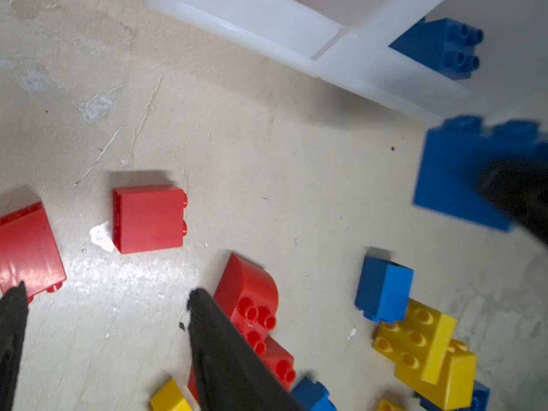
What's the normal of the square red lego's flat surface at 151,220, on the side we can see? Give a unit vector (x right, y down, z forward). [0.69, 0.22, -0.69]
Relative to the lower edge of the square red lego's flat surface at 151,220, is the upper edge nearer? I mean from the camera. Yes
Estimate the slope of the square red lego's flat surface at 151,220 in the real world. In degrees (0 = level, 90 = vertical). 1 degree
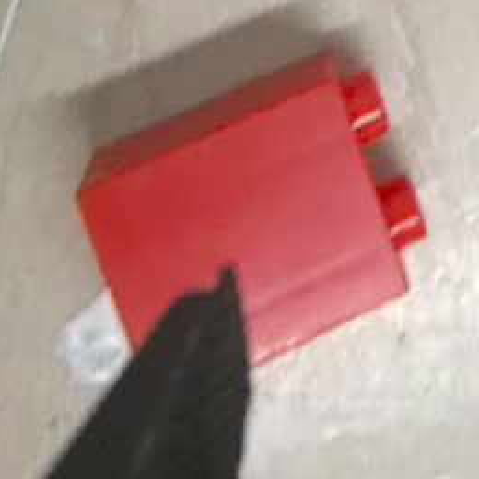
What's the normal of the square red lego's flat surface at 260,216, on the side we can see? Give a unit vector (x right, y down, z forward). [-0.03, 0.39, -0.92]
